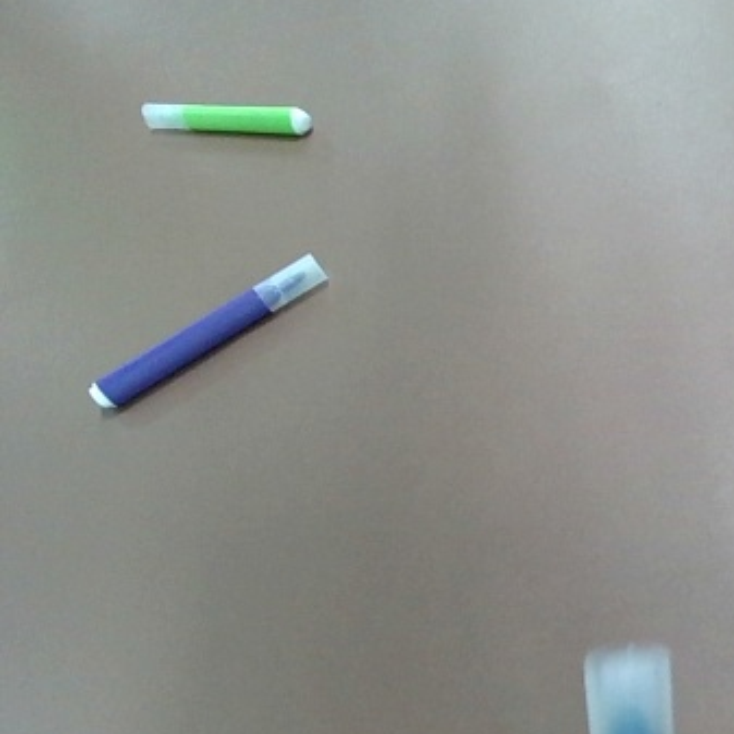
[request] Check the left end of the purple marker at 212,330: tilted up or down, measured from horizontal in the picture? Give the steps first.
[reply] Ends: left 96,402; right 319,265
Result: Down.
